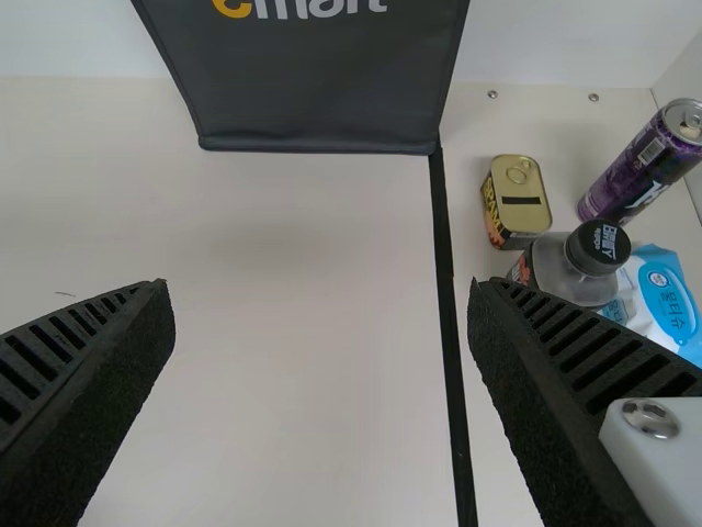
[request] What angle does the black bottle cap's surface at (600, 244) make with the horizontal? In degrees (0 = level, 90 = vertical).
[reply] 3 degrees
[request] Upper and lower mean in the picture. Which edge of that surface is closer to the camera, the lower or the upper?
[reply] The lower edge
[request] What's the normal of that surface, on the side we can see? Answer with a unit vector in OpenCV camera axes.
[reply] x=0.06, y=-0.44, z=-0.90
